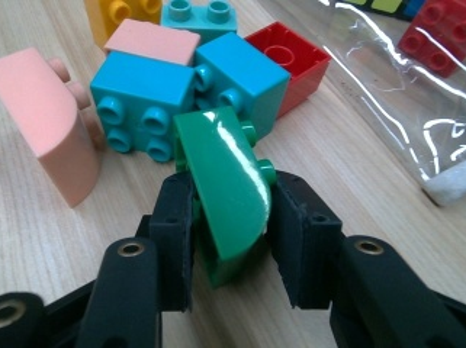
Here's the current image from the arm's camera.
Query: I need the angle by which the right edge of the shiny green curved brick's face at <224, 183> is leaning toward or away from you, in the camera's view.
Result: 6° away
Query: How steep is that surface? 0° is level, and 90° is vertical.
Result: 7°
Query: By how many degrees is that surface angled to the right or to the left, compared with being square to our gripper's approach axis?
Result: 3° right
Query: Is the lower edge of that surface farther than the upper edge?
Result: no
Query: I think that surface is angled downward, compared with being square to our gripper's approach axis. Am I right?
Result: no
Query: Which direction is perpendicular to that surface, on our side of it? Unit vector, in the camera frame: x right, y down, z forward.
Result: (0.12, -0.43, -0.90)
